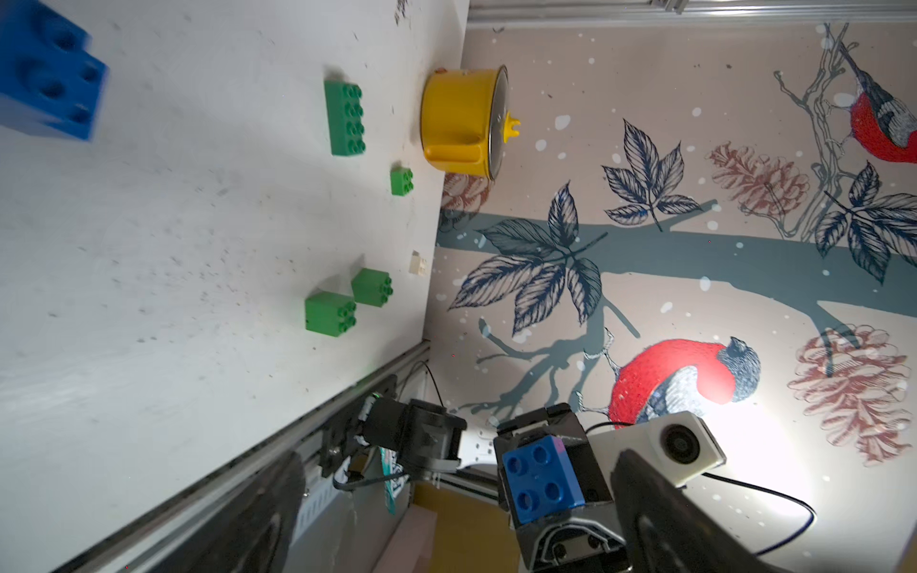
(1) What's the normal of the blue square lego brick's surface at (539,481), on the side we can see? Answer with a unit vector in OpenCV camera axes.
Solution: (-0.39, -0.48, -0.79)
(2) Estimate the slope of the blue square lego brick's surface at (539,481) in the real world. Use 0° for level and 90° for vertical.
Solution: 74°.
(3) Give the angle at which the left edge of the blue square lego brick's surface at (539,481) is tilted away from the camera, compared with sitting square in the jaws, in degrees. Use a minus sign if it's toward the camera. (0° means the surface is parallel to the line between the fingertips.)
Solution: 23
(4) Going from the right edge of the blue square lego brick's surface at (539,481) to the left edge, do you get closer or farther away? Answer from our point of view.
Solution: Farther away.
